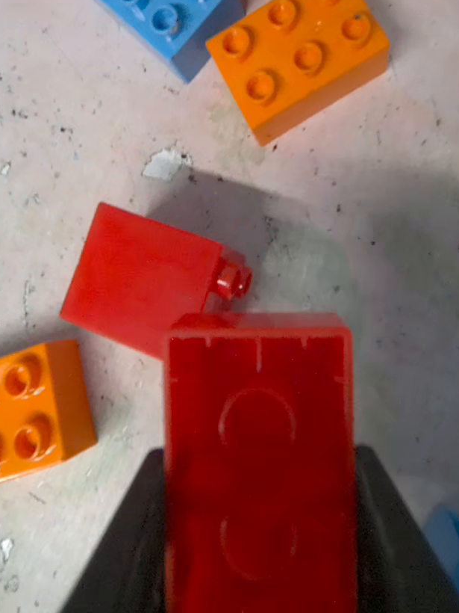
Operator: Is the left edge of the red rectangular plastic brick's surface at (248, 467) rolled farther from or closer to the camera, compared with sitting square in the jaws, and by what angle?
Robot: 6 degrees farther from the camera
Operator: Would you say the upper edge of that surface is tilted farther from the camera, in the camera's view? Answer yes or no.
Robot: no
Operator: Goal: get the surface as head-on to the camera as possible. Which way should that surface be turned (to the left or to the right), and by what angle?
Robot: turn it 7 degrees to the right
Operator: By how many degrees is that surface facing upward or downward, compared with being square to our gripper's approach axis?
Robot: 30 degrees upward
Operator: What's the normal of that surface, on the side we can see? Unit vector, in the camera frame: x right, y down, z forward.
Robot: x=-0.14, y=0.17, z=-0.97
